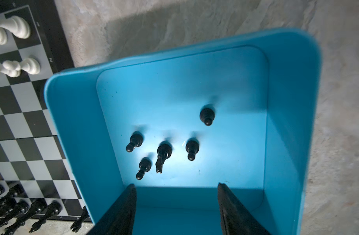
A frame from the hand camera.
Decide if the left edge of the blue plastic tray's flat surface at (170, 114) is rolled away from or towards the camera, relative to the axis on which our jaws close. Away from the camera.
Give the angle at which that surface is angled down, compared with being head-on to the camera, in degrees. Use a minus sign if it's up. 17
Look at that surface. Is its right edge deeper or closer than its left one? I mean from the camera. Closer.
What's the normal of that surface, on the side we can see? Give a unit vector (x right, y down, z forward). [-0.13, 0.30, -0.94]
